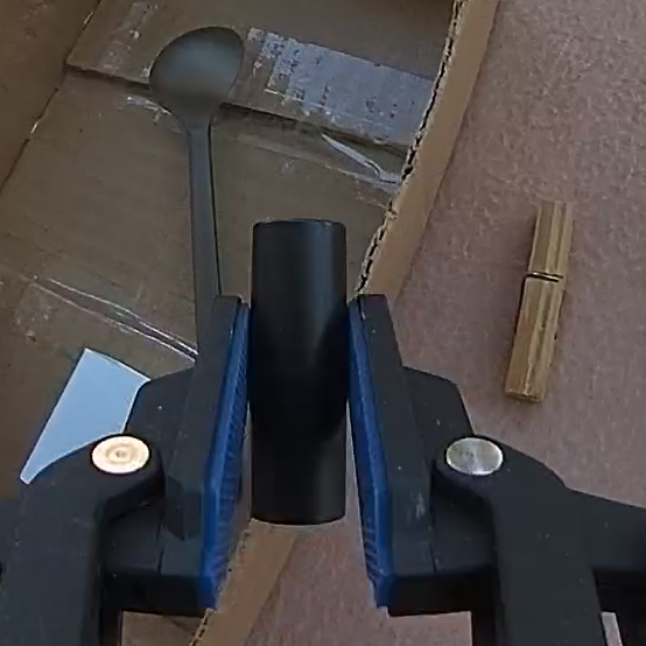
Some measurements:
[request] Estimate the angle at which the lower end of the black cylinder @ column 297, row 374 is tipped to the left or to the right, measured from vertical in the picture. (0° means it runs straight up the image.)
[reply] 0 degrees
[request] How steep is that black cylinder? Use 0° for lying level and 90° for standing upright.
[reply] 14 degrees
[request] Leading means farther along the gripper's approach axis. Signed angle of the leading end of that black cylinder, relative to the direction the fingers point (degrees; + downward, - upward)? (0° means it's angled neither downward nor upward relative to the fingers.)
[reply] -62
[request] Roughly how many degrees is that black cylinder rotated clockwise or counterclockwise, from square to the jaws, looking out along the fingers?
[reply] 0 degrees
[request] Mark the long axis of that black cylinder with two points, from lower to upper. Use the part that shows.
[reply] column 298, row 527 and column 297, row 219
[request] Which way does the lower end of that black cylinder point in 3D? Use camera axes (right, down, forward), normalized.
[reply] x=0.01, y=1.00, z=0.03
